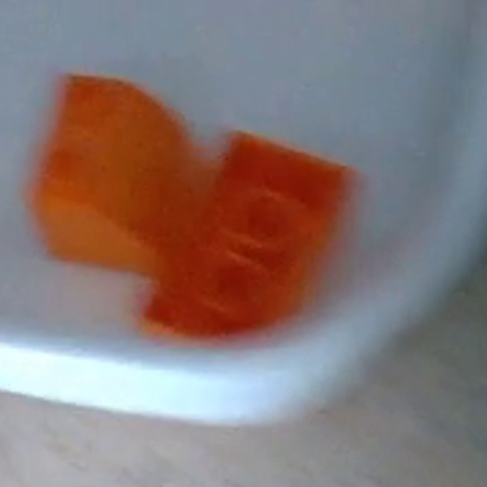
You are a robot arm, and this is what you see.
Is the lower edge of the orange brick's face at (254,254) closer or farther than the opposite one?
closer
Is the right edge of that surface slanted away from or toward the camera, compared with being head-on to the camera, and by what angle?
6 degrees toward the camera
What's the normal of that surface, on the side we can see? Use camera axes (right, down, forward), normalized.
x=-0.10, y=-0.43, z=-0.90
